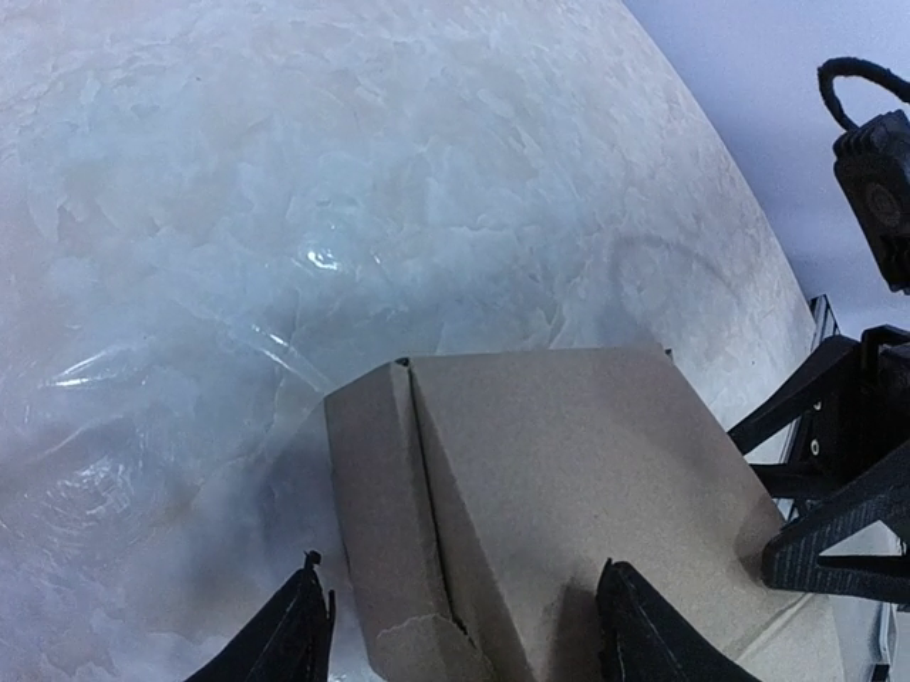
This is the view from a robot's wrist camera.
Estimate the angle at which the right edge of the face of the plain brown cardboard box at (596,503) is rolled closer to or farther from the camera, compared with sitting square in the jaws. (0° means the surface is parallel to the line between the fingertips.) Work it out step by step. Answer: Normal (right, down, forward): x=0.35, y=-0.72, z=-0.60
Line between the fingertips: x=1.00, y=-0.02, z=-0.01
Result: Farther by 22°.
